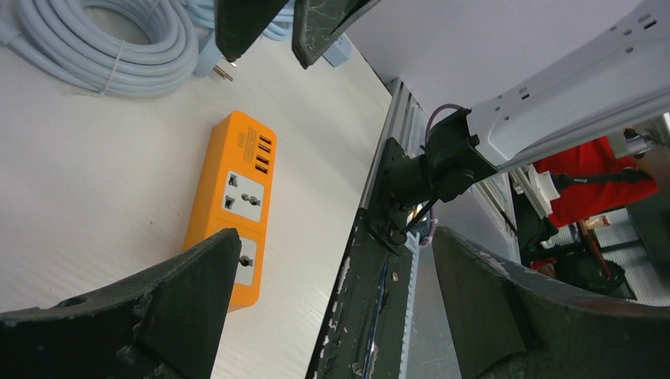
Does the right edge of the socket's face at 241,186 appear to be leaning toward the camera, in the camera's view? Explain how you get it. Normal (right, down, forward): (0.72, -0.35, -0.59)
Result: No
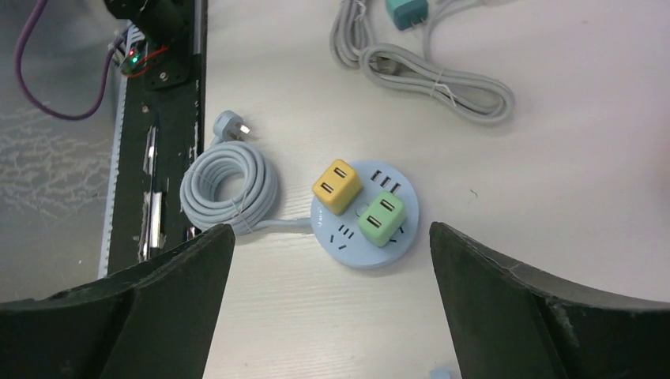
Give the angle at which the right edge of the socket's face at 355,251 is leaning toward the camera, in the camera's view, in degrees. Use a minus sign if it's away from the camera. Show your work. Normal (right, down, forward): (-0.21, -0.32, -0.93)
Result: 9
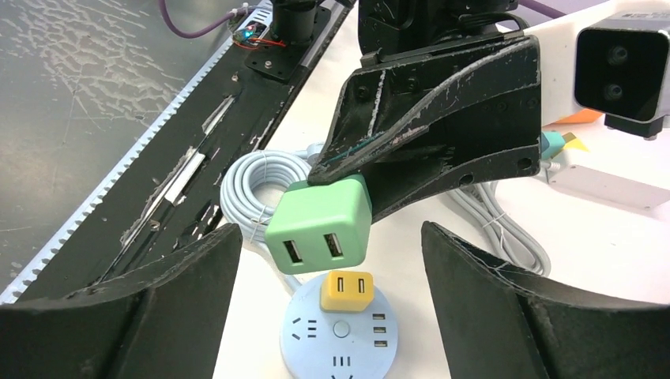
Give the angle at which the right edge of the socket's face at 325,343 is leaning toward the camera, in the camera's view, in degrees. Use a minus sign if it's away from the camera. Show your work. Normal (right, down, forward): (0.18, -0.49, -0.86)
Result: -9
